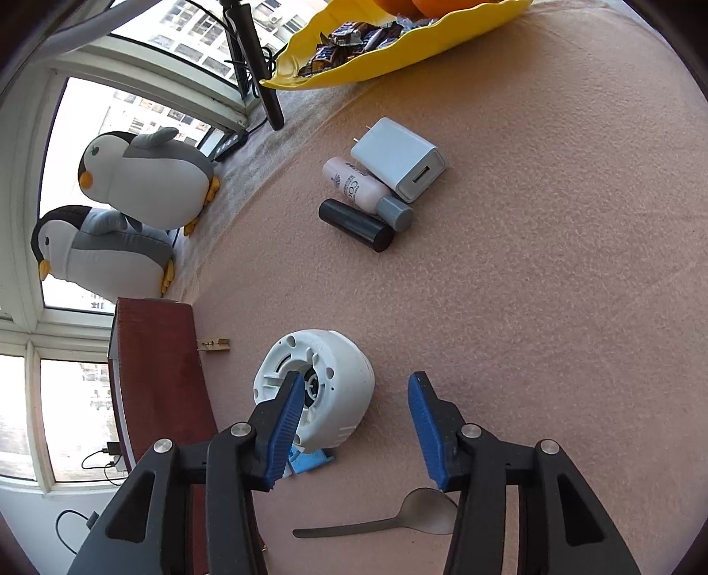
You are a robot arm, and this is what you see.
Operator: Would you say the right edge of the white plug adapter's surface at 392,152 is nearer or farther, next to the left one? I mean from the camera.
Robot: Nearer
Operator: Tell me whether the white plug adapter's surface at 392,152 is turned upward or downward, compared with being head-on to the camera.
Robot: Up
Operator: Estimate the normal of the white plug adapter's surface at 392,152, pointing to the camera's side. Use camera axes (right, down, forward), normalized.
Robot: [-0.55, -0.14, -0.82]
